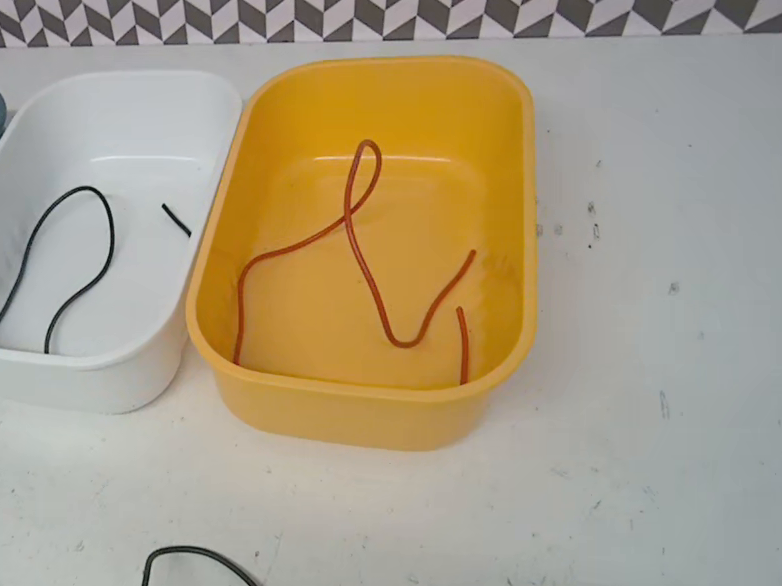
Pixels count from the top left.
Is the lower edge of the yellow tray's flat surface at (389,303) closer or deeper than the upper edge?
closer
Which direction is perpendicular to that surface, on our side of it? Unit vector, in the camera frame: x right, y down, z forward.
(-0.02, -0.68, -0.73)
